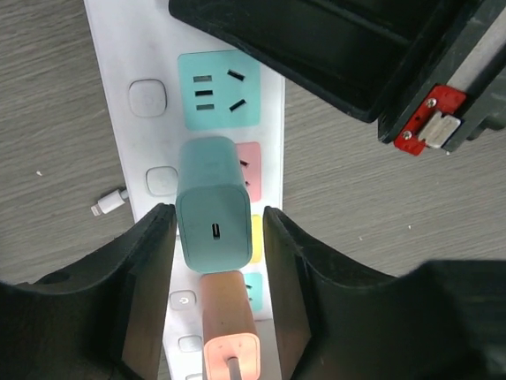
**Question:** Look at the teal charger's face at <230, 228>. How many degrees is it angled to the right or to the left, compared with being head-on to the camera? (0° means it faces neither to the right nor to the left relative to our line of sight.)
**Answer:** 7 degrees right

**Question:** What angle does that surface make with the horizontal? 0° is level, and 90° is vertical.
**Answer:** 2 degrees

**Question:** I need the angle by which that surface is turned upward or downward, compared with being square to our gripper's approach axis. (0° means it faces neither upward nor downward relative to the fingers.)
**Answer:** 24 degrees up

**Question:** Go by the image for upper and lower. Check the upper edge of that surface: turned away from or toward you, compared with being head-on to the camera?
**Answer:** Toward

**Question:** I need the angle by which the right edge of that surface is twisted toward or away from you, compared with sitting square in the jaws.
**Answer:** 4 degrees away

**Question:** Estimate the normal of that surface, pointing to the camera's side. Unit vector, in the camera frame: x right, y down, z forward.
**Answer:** x=0.15, y=0.49, z=-0.86

